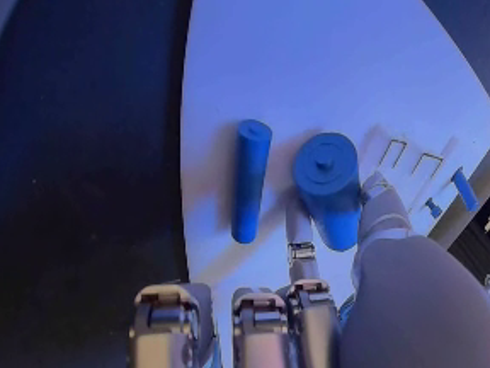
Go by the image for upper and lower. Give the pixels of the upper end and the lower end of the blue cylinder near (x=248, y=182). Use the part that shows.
(x=255, y=120) and (x=244, y=243)
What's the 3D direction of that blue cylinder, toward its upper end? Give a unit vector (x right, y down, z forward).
x=0.07, y=-0.79, z=-0.61
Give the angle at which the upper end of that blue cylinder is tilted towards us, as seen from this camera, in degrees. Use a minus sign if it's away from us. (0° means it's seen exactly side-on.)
39
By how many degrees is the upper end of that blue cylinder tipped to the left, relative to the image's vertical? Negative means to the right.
-5
